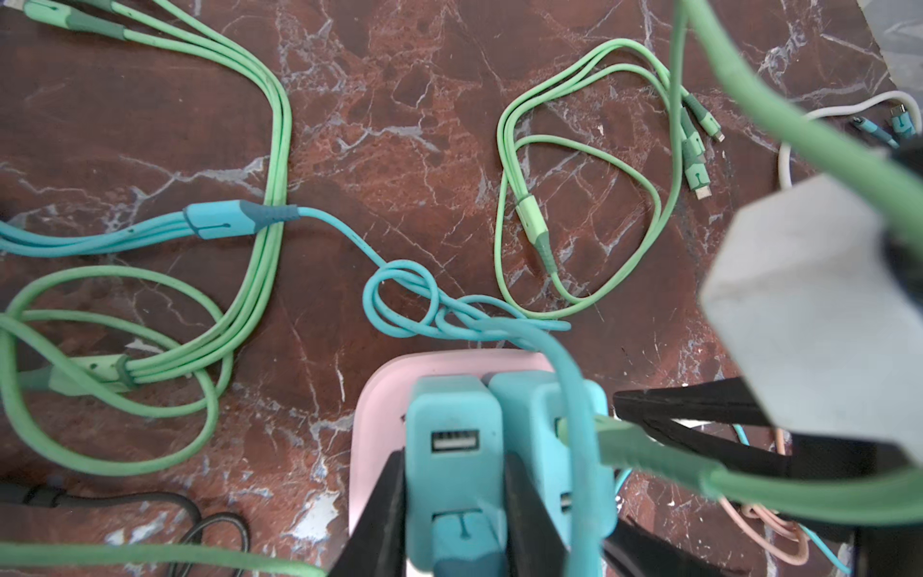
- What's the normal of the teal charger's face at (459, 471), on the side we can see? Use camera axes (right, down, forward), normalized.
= [0.11, -0.18, -0.98]
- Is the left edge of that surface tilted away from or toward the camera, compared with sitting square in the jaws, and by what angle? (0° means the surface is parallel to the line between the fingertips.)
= toward by 5°
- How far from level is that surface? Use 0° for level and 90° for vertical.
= 8°
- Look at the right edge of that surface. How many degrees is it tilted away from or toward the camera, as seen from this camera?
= away by 6°
